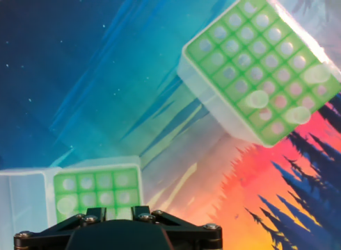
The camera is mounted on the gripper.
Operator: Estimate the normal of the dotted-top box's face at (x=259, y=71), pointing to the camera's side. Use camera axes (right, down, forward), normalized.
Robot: (0.03, 0.01, -1.00)
